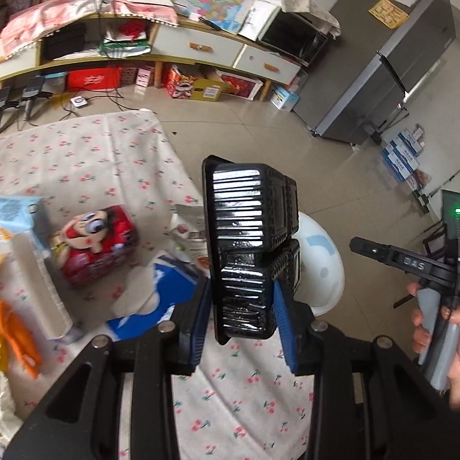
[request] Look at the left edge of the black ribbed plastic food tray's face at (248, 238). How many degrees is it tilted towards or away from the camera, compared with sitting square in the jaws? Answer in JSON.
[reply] {"direction": "away", "degrees": 14}
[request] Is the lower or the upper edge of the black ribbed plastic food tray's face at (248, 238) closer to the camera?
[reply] The upper edge.
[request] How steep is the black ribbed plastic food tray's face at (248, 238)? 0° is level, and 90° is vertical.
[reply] 55 deg.
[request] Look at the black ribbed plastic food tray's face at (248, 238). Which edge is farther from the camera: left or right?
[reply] The left edge.
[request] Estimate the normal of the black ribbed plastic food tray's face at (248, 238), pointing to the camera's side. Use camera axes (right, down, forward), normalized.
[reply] x=-0.28, y=0.11, z=-0.95
